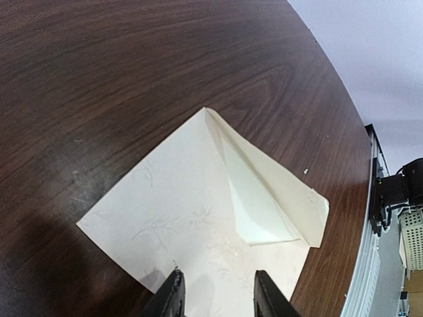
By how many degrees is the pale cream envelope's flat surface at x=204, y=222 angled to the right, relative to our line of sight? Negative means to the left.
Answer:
33
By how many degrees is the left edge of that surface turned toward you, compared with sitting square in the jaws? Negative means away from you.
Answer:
37
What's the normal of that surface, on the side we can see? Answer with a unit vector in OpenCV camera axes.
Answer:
[0.57, -0.26, -0.78]
